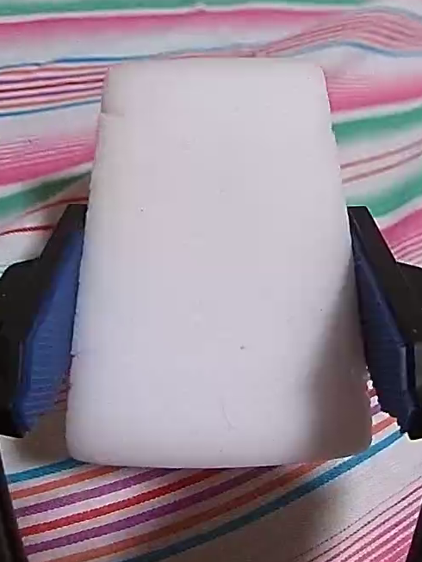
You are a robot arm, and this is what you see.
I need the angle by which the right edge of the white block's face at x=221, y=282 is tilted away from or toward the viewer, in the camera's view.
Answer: 0°.
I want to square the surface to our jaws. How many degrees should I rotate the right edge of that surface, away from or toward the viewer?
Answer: Turn it away from the viewer by 1°.
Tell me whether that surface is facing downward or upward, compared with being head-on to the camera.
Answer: Up.
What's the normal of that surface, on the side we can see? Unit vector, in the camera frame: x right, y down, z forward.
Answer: [-0.02, -0.28, -0.96]
